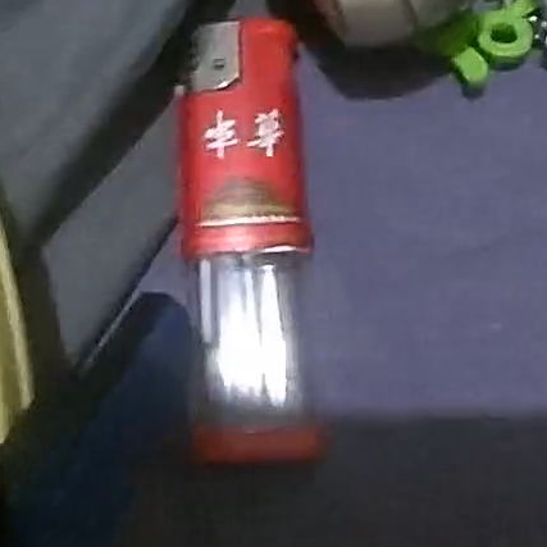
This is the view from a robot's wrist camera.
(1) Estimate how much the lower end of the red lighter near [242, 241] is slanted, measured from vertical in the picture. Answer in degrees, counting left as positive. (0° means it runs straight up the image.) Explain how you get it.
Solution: Ends: lower [256, 462]; upper [239, 18]
Result: -2
